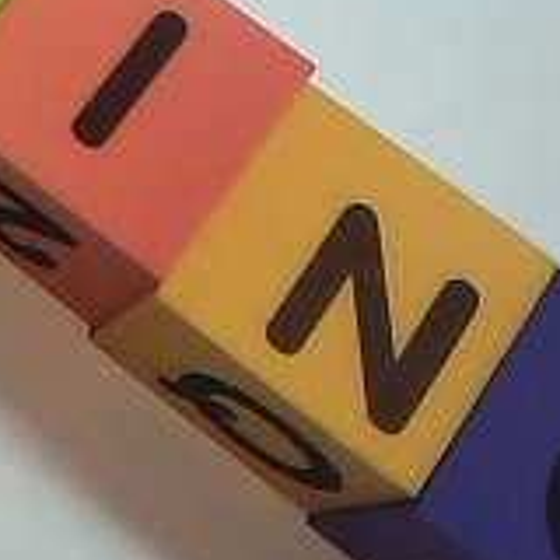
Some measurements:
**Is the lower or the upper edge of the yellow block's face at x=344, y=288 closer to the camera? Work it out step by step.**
Normal (right, down, forward): x=0.32, y=-0.20, z=-0.93
Result: Lower.

